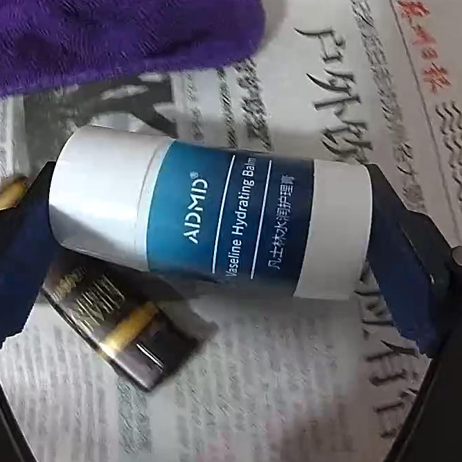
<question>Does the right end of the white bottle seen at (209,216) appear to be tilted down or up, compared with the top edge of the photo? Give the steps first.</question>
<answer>Ends: right (368,242); left (52,175)
Result: down</answer>
